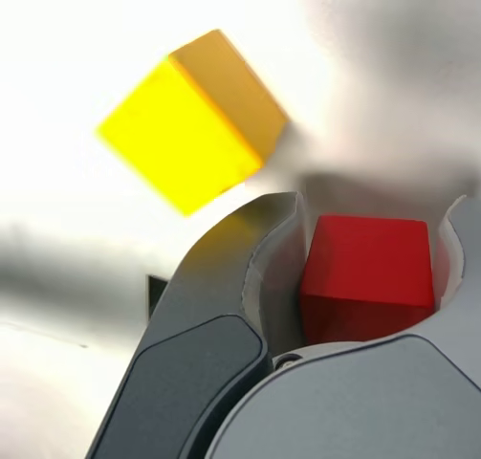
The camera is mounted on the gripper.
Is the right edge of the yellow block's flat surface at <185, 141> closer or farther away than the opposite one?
closer
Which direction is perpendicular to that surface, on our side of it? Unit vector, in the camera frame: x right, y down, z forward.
[-0.29, 0.57, -0.77]
